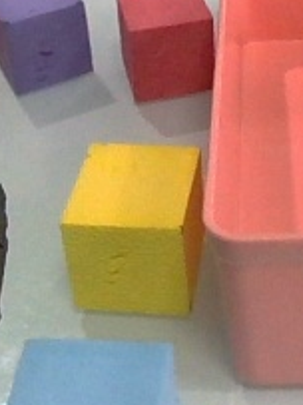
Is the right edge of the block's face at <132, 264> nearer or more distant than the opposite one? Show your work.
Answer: Normal (right, down, forward): [-0.20, 0.66, -0.72]
Result: nearer
